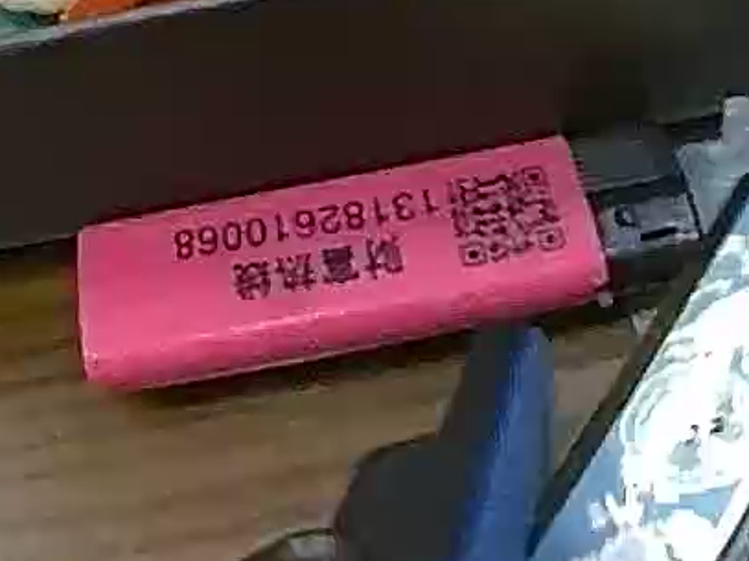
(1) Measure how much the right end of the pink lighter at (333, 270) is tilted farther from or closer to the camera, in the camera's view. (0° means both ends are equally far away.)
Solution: 2 deg closer
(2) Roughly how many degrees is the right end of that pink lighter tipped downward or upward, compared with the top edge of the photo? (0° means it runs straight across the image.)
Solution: 14 deg up
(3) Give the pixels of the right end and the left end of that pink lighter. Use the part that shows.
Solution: (593, 203) and (73, 330)
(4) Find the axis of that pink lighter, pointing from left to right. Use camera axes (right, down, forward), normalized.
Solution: [0.97, -0.25, -0.01]
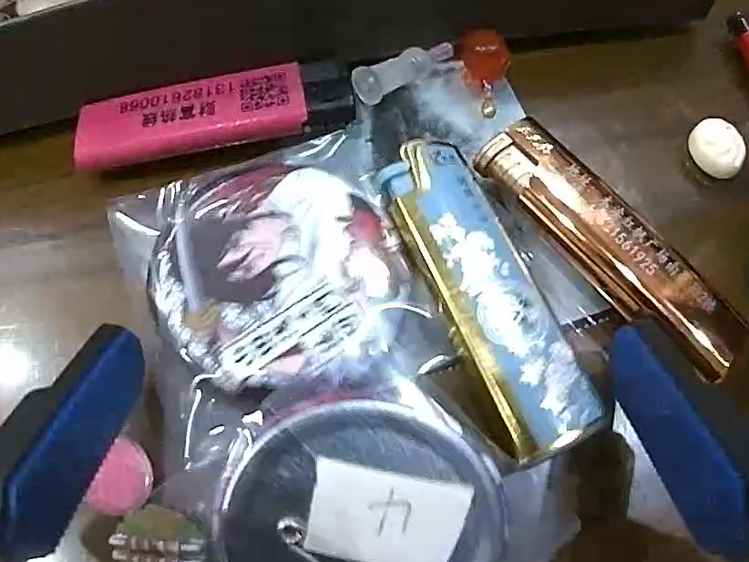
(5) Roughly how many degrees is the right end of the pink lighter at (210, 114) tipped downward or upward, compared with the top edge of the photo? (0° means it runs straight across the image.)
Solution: 11 deg up
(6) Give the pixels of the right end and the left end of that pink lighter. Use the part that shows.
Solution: (351, 89) and (70, 142)
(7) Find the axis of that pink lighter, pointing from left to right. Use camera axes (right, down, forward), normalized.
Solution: [0.98, -0.20, 0.09]
